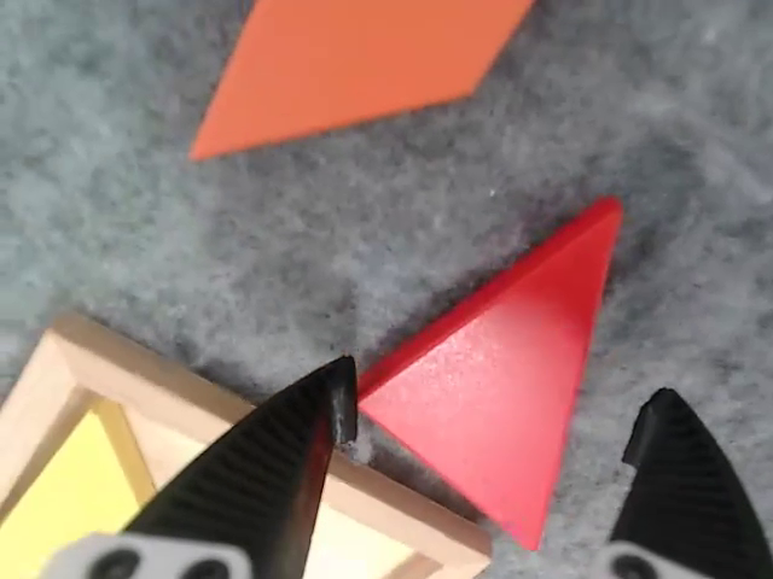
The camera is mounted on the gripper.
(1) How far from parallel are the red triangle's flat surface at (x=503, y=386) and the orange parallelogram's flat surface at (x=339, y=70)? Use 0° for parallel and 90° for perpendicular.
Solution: 4°
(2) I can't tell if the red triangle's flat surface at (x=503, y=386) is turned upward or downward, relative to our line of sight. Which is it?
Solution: down
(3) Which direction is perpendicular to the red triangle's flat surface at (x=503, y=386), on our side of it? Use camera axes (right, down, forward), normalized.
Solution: [-0.03, 0.49, -0.87]
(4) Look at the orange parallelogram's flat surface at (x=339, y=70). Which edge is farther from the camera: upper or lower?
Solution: lower
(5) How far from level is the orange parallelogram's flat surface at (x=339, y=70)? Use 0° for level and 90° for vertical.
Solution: 1°
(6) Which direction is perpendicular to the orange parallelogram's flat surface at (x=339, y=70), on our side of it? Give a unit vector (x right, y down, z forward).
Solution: [-0.01, 0.54, -0.84]
